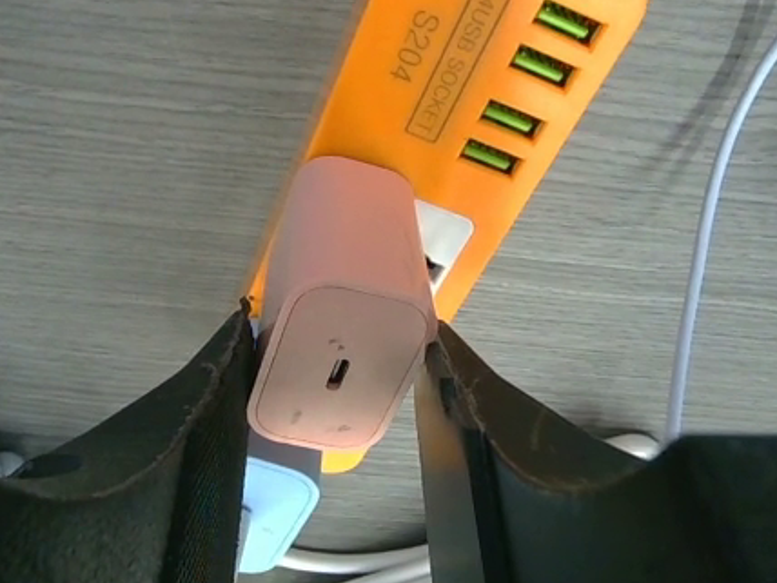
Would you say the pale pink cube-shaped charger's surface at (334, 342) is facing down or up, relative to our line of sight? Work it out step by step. Normal (right, down, forward): (0.07, 0.60, -0.80)
Result: Down.
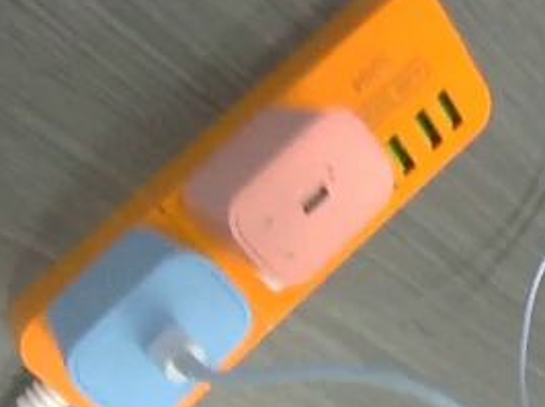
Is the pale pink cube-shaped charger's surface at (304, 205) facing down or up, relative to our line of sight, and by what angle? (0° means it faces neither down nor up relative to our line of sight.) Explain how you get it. Normal (right, down, forward): (0.34, 0.10, -0.94)
Result: Down by 6 deg.
